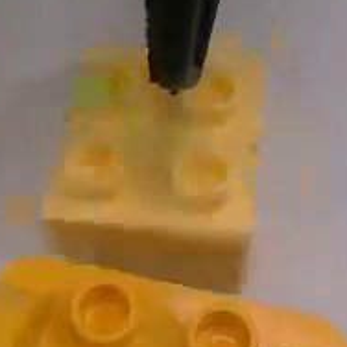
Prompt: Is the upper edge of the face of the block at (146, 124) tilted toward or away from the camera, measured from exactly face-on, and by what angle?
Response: 36 degrees away

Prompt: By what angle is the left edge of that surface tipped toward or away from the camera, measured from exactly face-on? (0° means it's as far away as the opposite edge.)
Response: 2 degrees away

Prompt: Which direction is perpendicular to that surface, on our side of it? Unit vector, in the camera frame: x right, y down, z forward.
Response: (0.00, -0.53, -0.85)

